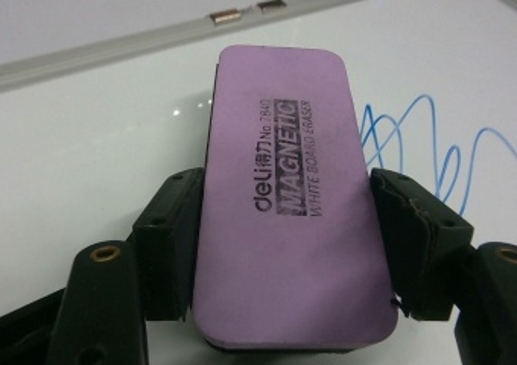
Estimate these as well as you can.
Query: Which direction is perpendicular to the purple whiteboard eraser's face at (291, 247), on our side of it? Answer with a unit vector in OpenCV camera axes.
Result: [0.11, -0.44, -0.89]
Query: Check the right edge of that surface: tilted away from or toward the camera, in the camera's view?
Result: Away.
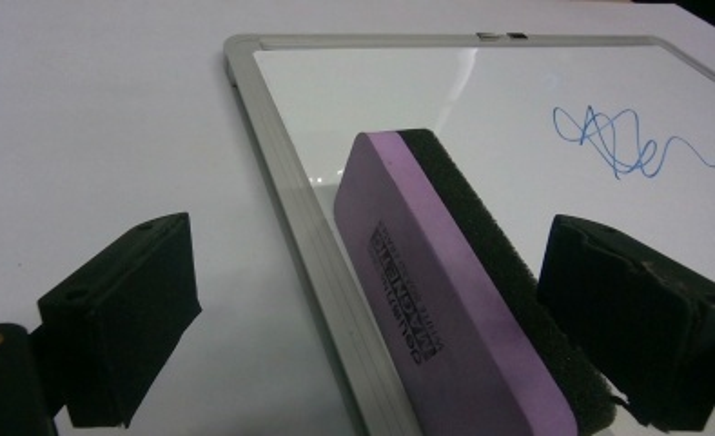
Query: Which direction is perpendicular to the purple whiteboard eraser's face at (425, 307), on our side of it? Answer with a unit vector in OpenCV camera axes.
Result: [-0.88, 0.09, -0.47]
